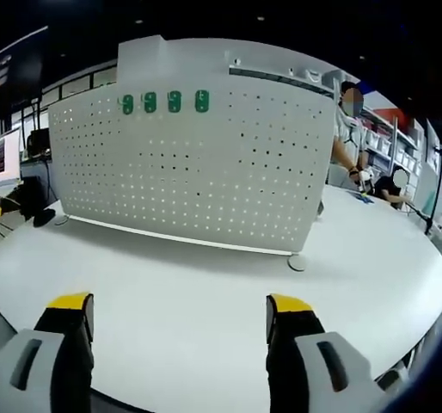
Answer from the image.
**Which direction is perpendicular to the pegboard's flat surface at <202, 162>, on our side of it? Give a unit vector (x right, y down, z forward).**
x=-0.06, y=0.42, z=-0.90

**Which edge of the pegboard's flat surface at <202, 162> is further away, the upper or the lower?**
the lower edge

